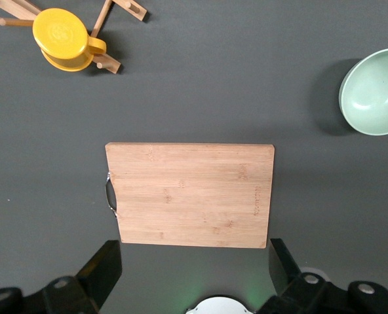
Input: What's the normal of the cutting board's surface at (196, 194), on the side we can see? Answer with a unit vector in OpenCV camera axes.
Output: (-0.13, 0.35, -0.93)
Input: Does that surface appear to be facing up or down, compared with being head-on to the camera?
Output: Down.
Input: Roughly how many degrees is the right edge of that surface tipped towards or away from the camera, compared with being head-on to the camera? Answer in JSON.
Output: {"direction": "towards", "degrees": 8}
